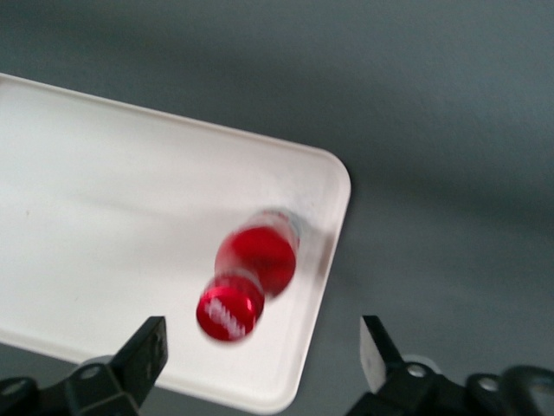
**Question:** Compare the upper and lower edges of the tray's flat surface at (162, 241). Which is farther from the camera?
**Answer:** lower

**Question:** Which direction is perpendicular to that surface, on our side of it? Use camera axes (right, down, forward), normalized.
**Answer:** (-0.07, 0.11, -0.99)

